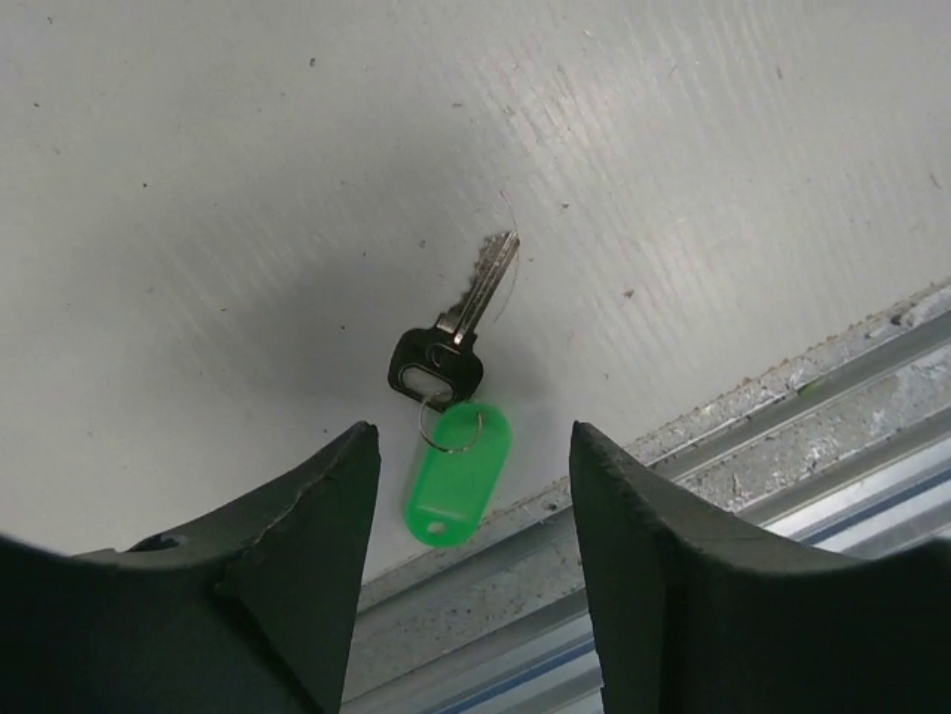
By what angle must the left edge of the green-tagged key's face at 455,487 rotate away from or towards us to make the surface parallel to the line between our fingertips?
turn it 2 degrees away from us
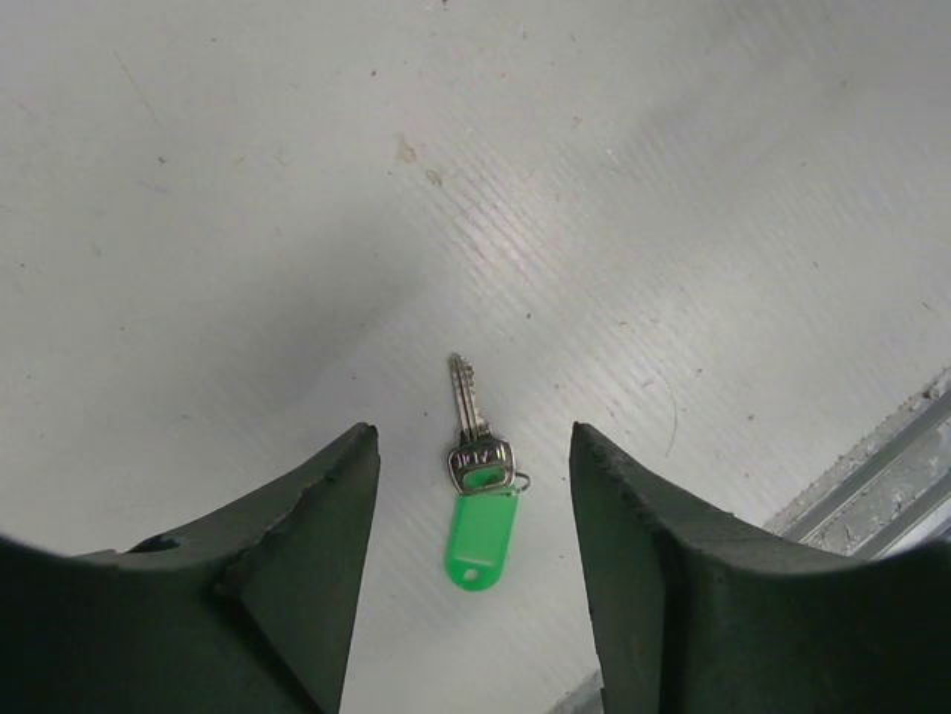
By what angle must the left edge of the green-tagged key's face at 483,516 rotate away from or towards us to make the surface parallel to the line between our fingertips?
turn it 7 degrees away from us
